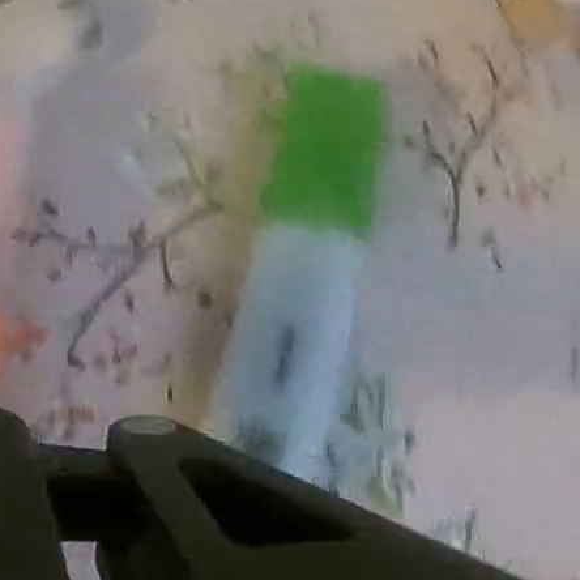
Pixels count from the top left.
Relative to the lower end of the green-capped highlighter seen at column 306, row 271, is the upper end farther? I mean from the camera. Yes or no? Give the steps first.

Ends: upper column 337, row 70; lower column 257, row 469
Axis, lower to upper (right, down, forward): x=0.19, y=-0.89, z=0.41
Result: Yes.

